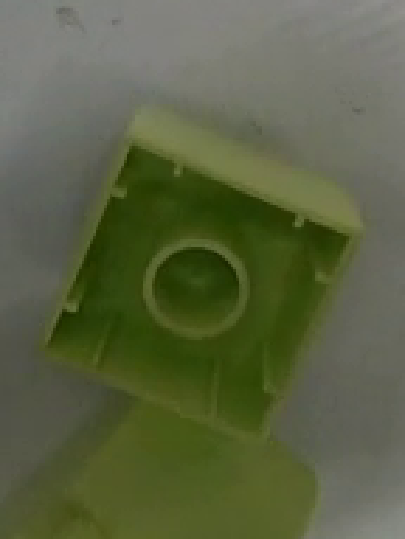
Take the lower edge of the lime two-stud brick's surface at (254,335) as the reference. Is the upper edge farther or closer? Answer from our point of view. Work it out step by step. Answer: Normal (right, down, forward): (-0.08, 0.30, -0.95)
Result: closer
